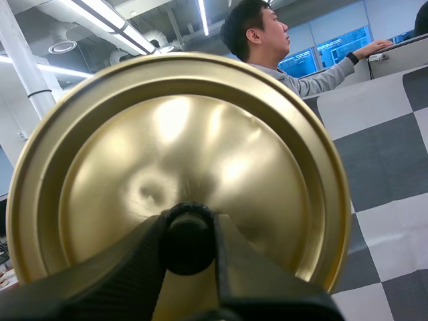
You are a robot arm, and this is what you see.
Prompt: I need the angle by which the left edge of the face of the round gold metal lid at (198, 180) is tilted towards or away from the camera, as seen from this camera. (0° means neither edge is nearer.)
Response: 0°

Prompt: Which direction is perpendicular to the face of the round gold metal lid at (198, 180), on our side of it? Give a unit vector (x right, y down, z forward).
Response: x=0.05, y=-0.03, z=-1.00

